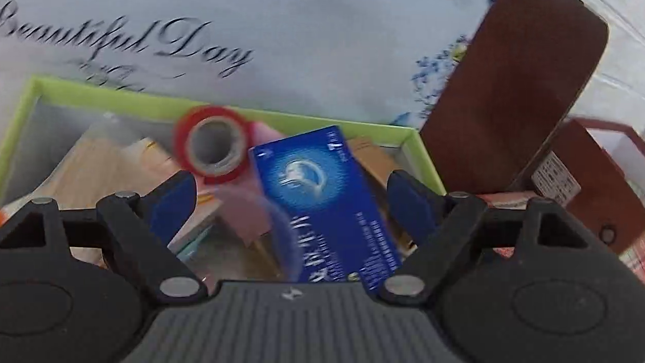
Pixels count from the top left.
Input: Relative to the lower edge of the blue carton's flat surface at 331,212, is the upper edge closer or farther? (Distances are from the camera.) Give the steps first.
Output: Normal (right, down, forward): (0.01, -0.51, -0.86)
Result: Farther
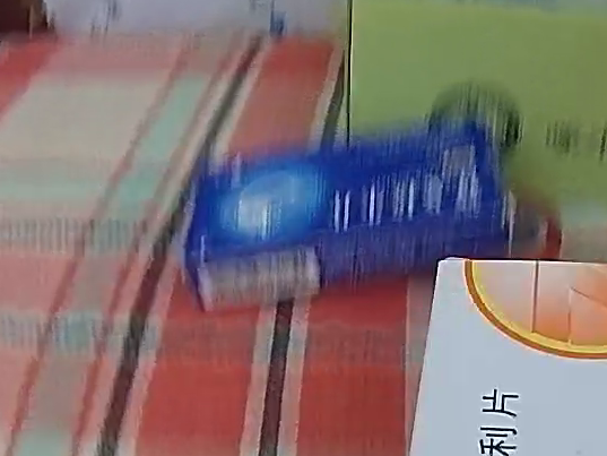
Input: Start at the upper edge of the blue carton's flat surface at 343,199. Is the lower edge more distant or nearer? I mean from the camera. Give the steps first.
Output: Normal (right, down, forward): (-0.24, -0.72, -0.65)
Result: Nearer
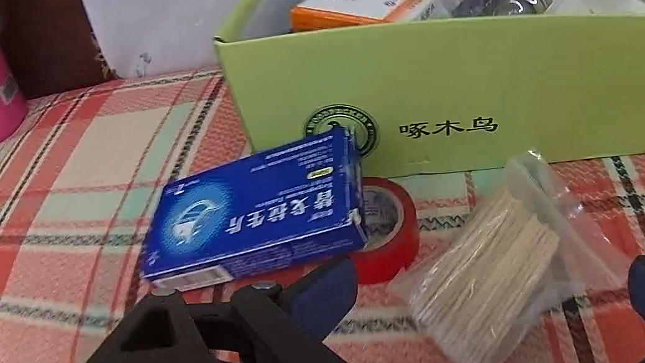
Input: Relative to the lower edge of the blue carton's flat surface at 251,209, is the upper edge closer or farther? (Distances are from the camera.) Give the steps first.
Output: Normal (right, down, forward): (-0.40, -0.60, -0.69)
Result: Farther
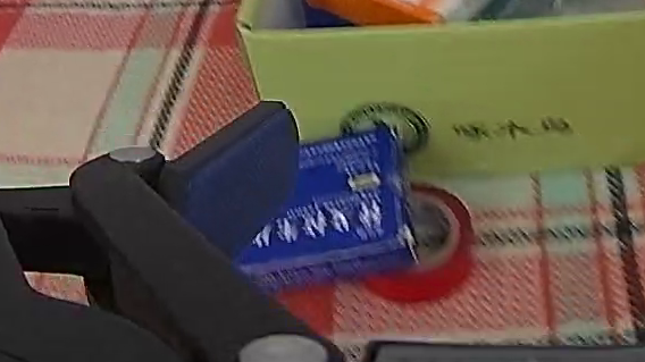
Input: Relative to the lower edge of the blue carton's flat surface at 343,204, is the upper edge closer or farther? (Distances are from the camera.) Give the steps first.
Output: Normal (right, down, forward): (-0.33, -0.57, -0.75)
Result: Farther
